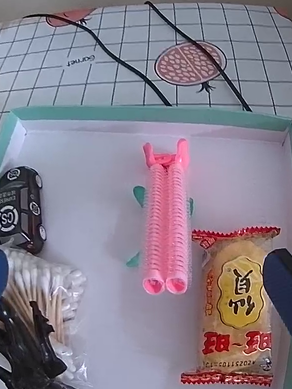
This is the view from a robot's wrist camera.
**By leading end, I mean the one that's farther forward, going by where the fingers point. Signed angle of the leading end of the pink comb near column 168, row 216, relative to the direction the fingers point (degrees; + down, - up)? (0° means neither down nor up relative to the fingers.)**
-31

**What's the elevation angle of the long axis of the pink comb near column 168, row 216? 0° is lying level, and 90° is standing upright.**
15°

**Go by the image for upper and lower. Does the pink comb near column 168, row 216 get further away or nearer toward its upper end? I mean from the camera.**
further away

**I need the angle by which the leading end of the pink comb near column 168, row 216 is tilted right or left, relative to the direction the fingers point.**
right by 4°

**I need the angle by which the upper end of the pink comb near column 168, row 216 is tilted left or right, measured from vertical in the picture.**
left by 1°

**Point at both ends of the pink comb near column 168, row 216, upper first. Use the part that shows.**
column 166, row 139 and column 168, row 293

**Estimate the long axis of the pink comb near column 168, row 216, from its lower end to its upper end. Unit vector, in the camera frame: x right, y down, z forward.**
(0.03, -0.79, 0.61)

